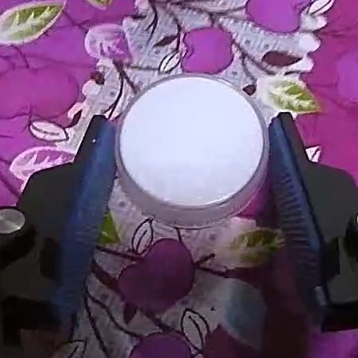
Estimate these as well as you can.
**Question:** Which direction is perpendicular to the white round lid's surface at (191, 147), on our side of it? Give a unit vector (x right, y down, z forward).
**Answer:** (-0.03, -0.31, -0.95)

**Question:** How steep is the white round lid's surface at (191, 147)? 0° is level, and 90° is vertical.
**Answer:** 3 degrees

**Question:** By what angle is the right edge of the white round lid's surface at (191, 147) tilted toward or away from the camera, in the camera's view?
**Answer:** Toward by 1 degree

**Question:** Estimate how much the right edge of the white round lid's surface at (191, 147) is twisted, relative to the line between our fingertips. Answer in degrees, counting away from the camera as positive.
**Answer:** -1

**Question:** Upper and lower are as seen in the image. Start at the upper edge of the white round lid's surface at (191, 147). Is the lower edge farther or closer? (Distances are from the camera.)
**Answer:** Closer

